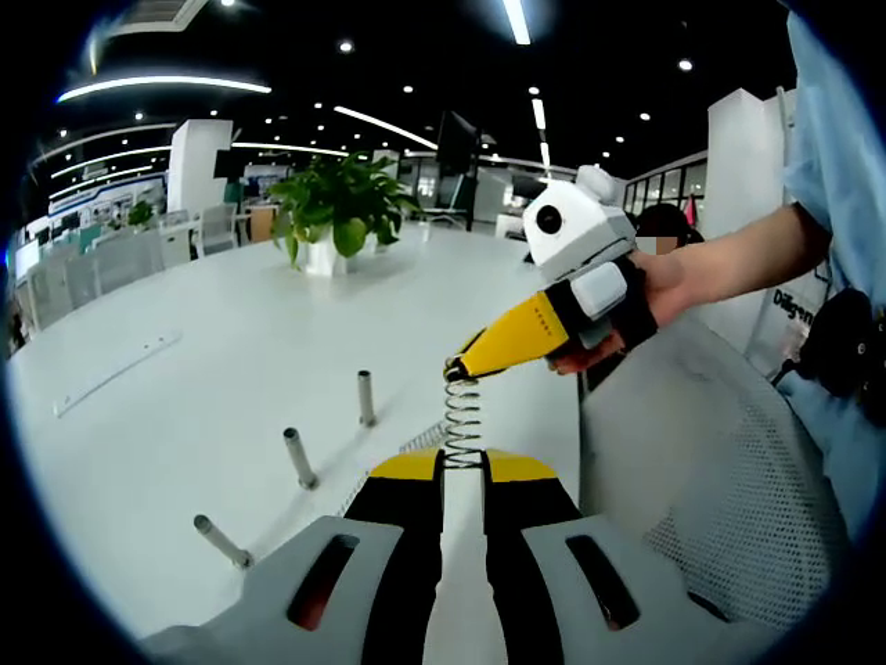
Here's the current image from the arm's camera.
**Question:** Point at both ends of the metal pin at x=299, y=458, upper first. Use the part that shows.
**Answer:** x=288, y=428 and x=312, y=488

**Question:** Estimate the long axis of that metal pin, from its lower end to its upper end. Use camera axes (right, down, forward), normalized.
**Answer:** (0.09, -0.89, -0.44)

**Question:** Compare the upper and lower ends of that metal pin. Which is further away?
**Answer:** the lower end

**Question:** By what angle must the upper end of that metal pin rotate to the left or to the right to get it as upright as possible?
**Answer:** turn it to the right by 1°

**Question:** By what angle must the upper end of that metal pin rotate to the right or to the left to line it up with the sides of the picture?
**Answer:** turn it to the right by 21°

